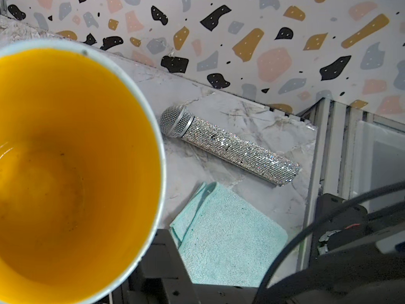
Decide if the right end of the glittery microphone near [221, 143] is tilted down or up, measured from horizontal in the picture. Down
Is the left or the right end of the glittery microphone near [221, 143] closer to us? Left
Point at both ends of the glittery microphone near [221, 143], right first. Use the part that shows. [293, 177] and [161, 114]
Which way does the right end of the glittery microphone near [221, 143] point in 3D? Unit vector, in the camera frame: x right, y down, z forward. [0.84, 0.49, 0.25]
